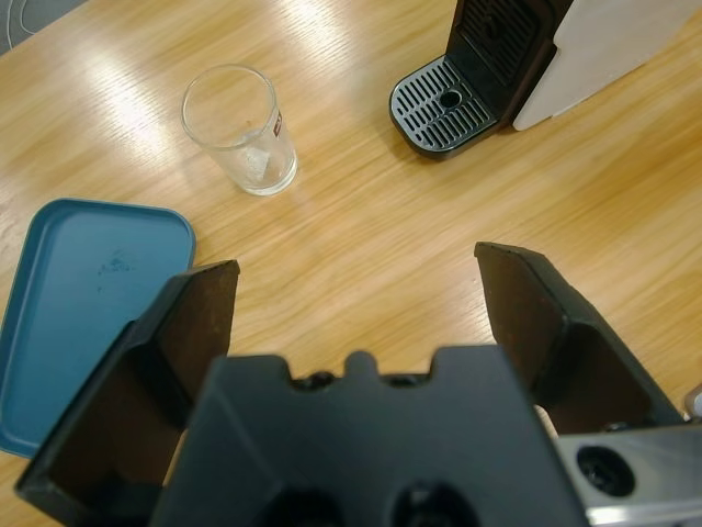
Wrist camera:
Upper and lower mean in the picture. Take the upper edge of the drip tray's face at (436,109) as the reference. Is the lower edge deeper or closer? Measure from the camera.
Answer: Closer
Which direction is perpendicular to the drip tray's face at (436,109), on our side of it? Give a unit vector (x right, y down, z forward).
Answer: [-0.07, -0.21, -0.97]
